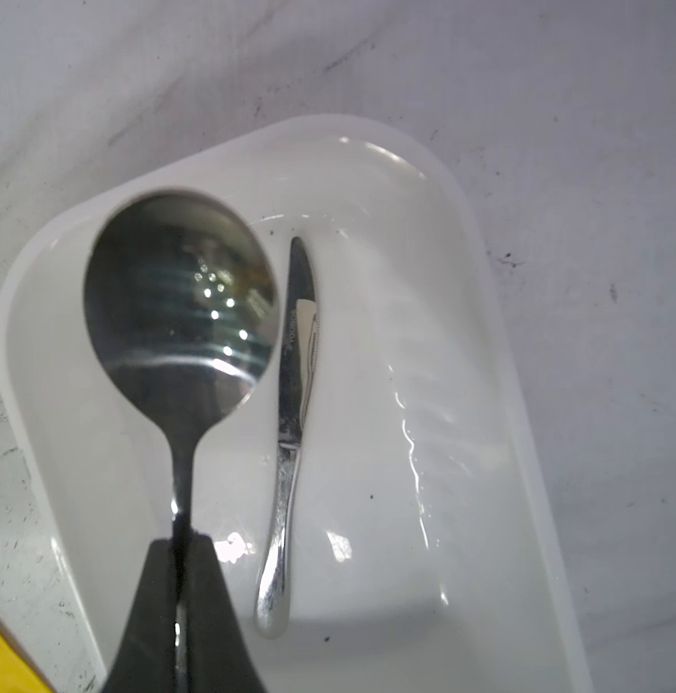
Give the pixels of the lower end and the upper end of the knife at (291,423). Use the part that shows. (271,638) and (307,237)
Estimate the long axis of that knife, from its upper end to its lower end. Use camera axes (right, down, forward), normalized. x=-0.11, y=0.98, z=0.14
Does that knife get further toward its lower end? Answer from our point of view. yes
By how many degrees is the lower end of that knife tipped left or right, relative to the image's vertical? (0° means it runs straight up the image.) 5° left
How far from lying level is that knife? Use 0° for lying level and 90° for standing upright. 1°
